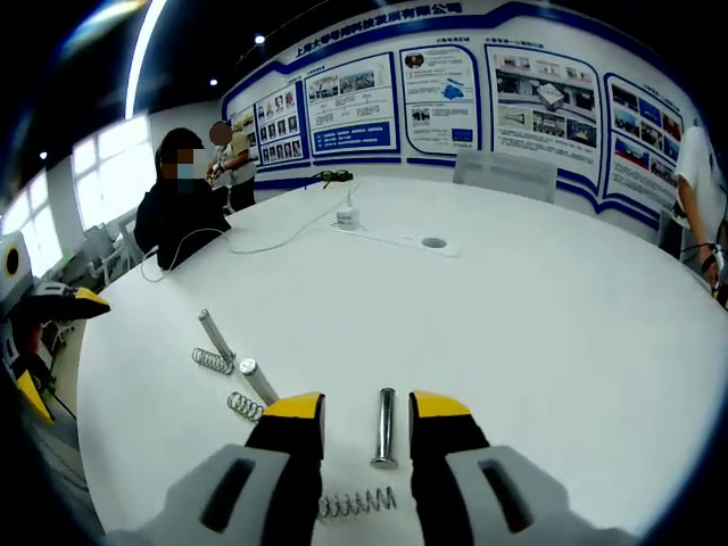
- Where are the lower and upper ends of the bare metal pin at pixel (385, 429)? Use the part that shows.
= (383, 469) and (387, 388)
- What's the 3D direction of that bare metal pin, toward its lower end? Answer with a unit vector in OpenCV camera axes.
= [-0.10, 0.45, -0.89]
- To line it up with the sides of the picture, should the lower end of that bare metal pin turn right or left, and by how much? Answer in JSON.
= {"turn": "right", "degrees": 3}
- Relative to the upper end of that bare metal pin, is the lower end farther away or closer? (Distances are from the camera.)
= closer
